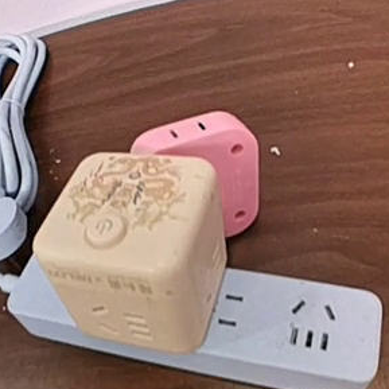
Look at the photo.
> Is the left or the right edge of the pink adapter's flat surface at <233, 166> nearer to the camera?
Left
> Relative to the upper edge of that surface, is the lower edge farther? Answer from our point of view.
Yes
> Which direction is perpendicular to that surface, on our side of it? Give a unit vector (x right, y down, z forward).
x=0.37, y=0.55, z=-0.75
